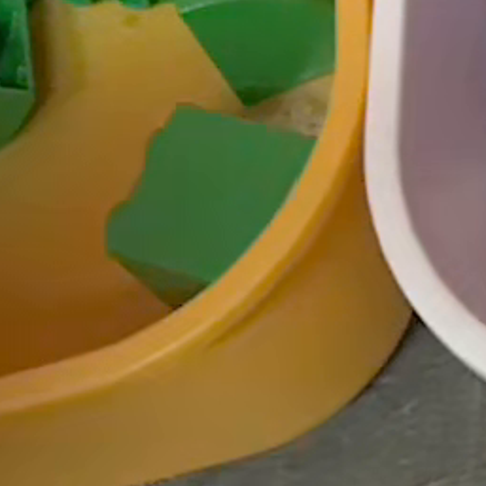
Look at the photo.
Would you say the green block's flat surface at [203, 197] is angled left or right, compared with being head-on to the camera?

left

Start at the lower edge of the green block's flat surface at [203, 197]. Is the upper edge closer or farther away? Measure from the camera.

farther away

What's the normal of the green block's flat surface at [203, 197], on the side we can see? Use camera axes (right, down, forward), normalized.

[-0.45, -0.43, -0.78]

